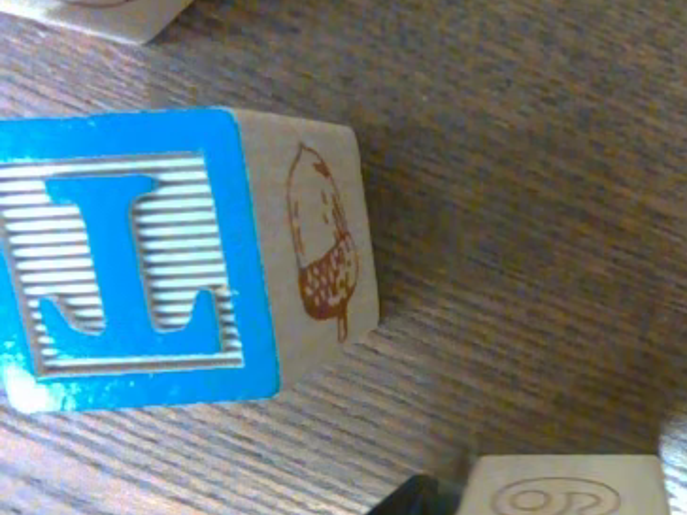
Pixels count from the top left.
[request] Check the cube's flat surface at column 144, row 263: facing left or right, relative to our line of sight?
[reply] left
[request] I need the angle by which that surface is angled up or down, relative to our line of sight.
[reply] down by 12 deg
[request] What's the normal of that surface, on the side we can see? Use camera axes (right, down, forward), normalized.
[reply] x=-0.39, y=0.15, z=-0.91
